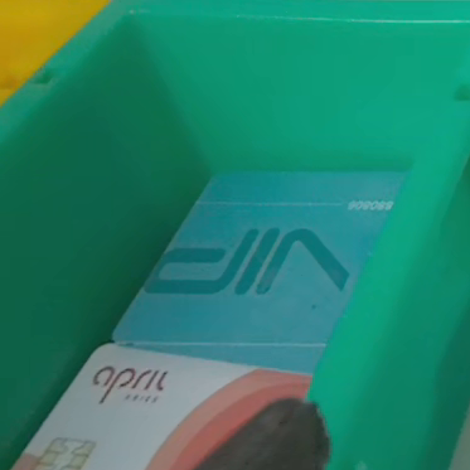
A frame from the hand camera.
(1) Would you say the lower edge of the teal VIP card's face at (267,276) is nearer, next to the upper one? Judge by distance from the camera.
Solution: yes
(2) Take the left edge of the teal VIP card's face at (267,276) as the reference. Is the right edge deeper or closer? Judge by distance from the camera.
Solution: closer
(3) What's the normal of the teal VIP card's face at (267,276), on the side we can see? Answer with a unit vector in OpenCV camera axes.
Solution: (-0.29, -0.66, -0.70)
